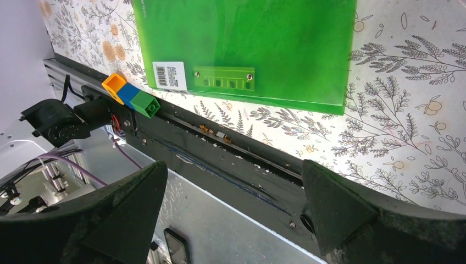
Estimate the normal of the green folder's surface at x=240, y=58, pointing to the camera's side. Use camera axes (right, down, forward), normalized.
x=-0.54, y=0.31, z=-0.78
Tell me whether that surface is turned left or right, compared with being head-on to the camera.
Left.
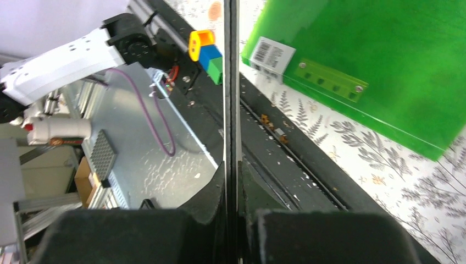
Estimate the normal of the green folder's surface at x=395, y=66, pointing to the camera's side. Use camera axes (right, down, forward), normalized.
x=-0.60, y=-0.05, z=-0.80
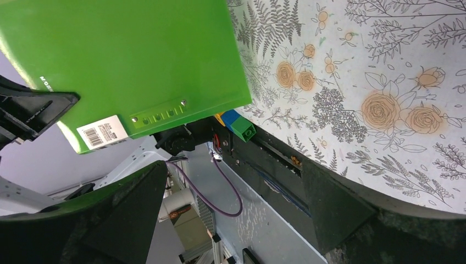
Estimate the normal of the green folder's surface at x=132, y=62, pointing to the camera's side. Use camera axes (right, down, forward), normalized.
x=0.19, y=0.37, z=-0.91
